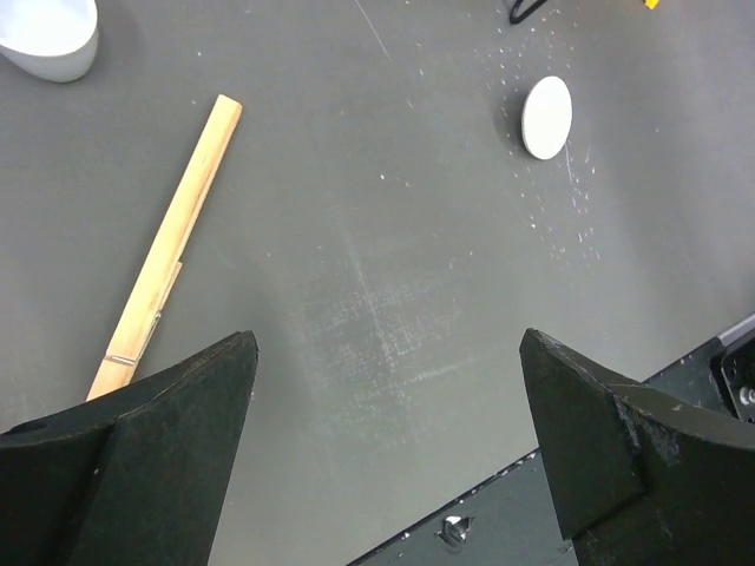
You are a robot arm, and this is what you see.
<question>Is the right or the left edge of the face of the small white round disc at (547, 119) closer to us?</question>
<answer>The left edge.</answer>
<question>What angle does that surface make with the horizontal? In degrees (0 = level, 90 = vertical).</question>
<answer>26 degrees.</answer>
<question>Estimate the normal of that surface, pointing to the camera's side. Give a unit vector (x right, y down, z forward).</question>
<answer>x=0.58, y=0.24, z=-0.78</answer>
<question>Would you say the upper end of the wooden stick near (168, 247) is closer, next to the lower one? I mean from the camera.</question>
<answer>No.</answer>
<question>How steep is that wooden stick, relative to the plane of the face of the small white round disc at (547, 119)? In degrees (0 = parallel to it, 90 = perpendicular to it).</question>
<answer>17 degrees.</answer>
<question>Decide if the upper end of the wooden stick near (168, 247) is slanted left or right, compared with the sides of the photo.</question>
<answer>Right.</answer>
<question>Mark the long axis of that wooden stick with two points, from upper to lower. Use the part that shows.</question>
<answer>(231, 99) and (103, 404)</answer>
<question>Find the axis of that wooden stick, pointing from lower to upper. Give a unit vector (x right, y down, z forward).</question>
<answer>x=0.26, y=-0.93, z=0.28</answer>
